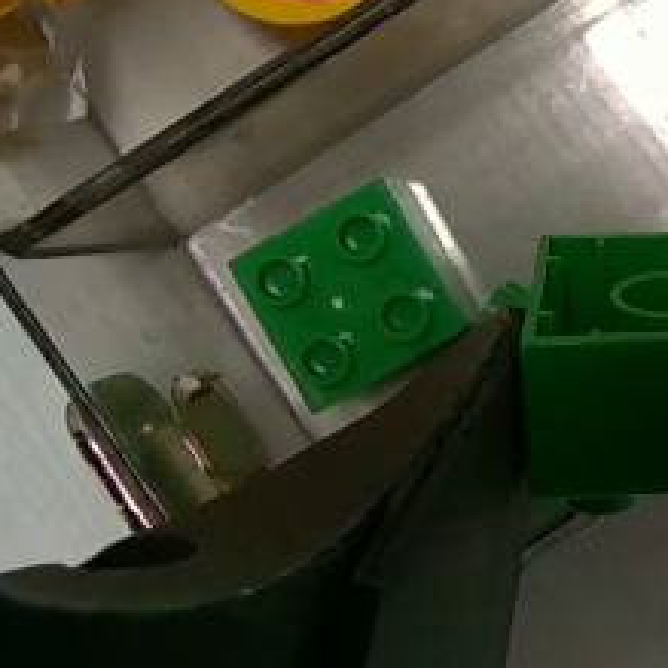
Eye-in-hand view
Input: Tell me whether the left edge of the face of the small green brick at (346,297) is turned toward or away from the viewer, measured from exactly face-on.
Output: Away
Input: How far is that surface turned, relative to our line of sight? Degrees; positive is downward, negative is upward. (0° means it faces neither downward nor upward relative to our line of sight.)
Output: 4
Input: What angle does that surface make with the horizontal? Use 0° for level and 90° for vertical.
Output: 2 deg
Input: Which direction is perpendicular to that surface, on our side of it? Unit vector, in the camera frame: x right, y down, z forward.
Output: [-0.21, 0.09, -0.97]
